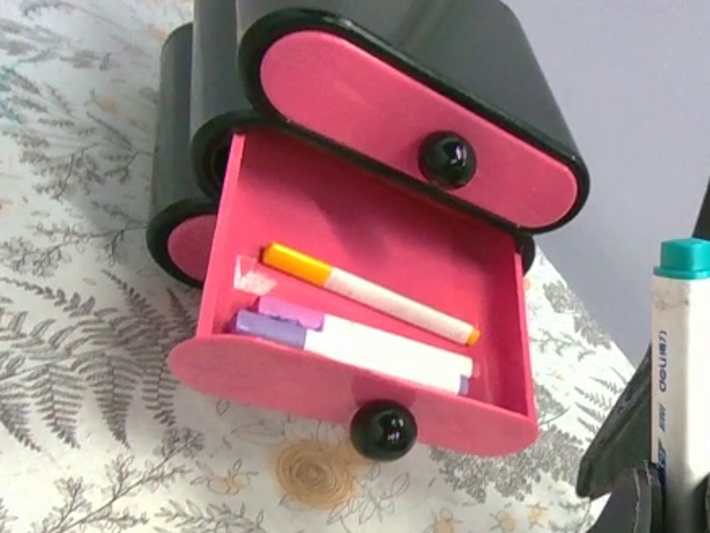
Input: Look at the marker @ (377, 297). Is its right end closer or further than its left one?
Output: Further
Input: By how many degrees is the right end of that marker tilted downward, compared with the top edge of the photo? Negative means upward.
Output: 22
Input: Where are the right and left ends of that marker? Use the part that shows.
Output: (478, 339) and (264, 251)
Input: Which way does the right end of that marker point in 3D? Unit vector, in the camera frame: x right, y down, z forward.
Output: [0.88, 0.39, 0.28]
